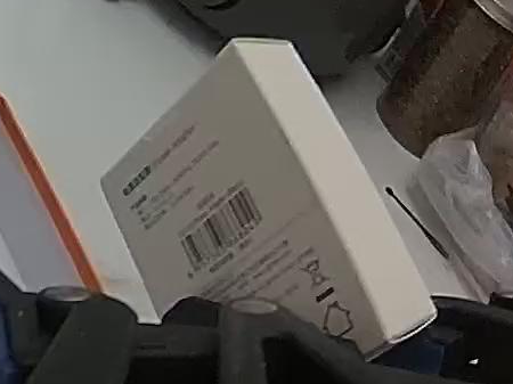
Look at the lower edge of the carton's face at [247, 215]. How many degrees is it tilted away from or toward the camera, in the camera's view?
9° away from the camera
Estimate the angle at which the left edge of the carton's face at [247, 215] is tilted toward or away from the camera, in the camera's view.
35° away from the camera
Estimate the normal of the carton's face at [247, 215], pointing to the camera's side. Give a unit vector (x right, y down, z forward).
[-0.57, 0.11, -0.82]
